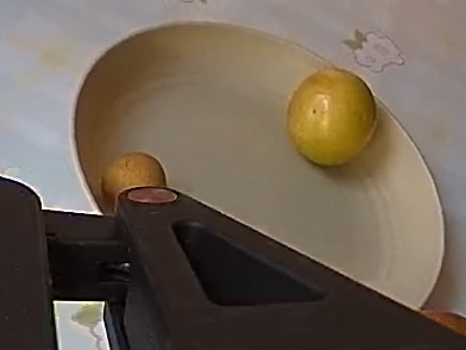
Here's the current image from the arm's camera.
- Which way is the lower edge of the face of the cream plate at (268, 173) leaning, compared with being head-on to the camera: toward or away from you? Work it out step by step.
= Normal (right, down, forward): x=0.41, y=-0.63, z=-0.66
Result: toward
